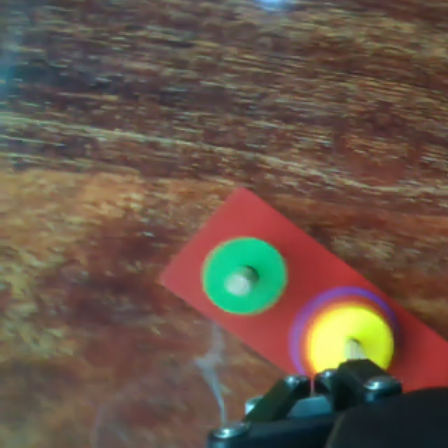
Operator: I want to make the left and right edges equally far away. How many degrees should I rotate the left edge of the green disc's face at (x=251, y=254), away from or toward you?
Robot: turn it toward me by 3°
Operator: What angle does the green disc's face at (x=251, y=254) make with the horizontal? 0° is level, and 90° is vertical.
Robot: 1°
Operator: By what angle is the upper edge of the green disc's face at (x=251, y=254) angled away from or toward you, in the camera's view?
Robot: toward by 4°
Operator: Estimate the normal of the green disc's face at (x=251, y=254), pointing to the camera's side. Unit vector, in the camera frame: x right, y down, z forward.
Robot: (-0.08, 0.02, -1.00)
